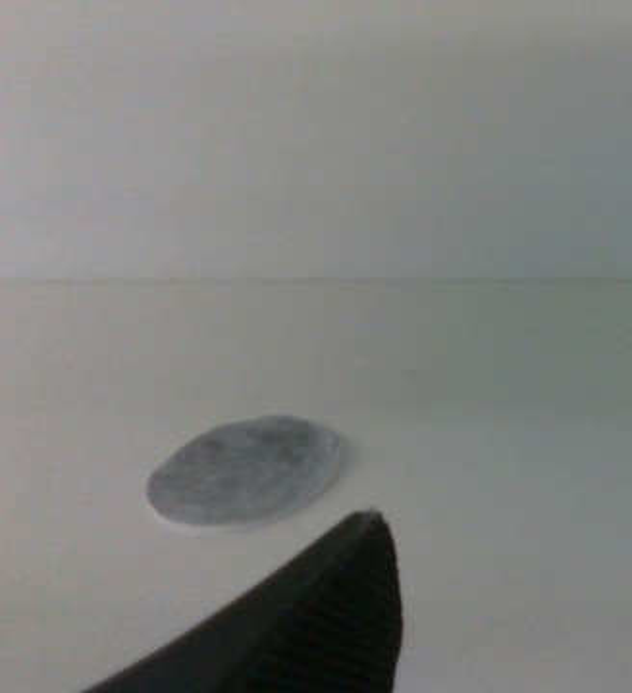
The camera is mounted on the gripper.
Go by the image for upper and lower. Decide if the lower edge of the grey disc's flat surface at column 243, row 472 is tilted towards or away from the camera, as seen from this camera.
Towards.

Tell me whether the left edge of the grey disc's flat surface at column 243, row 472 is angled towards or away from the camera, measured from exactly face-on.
Away.

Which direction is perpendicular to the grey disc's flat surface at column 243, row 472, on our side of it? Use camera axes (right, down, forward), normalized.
[-0.15, -0.90, -0.41]

